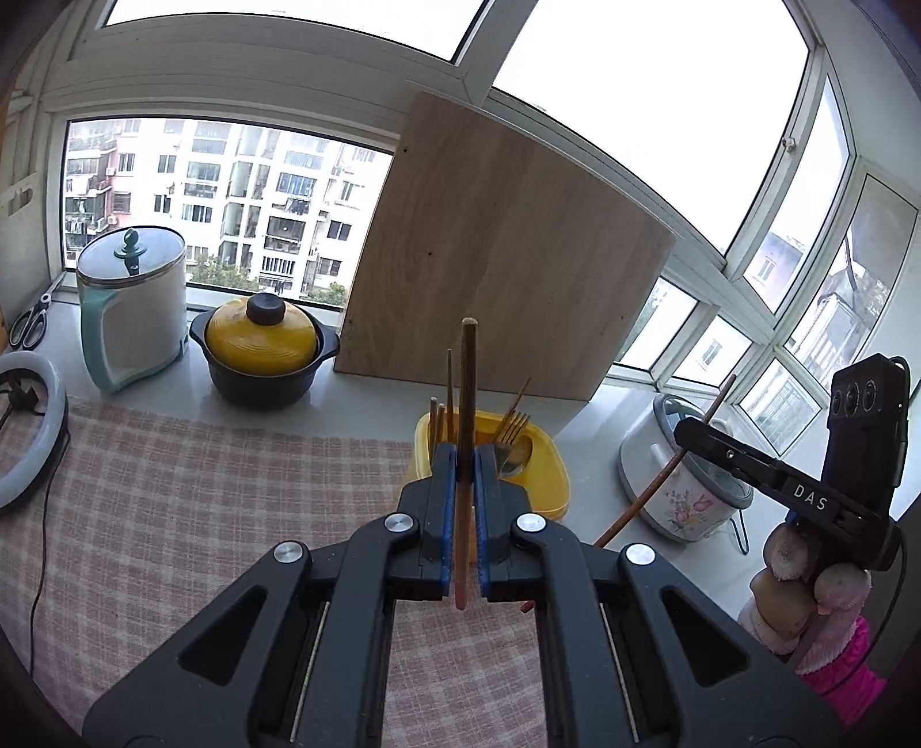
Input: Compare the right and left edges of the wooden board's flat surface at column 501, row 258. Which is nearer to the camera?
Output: left
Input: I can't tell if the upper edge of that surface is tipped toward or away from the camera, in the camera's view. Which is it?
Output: toward
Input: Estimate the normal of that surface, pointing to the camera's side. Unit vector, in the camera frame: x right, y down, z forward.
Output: [0.33, 0.57, -0.76]
